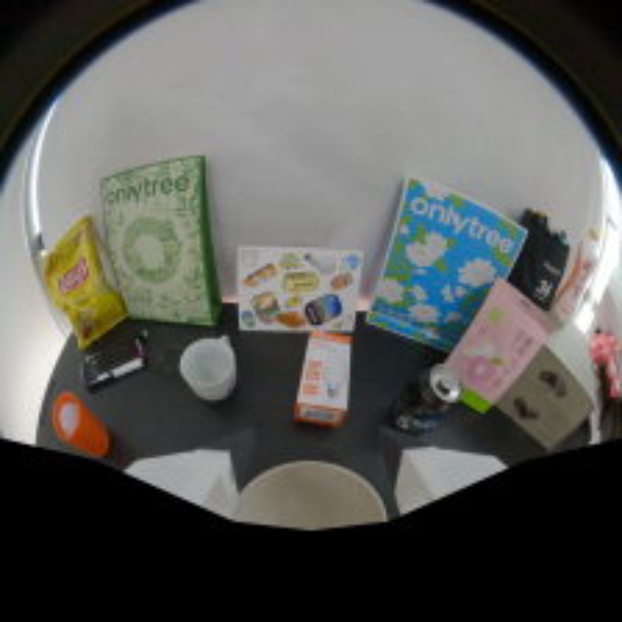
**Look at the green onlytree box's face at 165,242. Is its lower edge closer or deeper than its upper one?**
Deeper.

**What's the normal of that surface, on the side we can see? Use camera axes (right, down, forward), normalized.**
x=0.03, y=0.59, z=-0.81

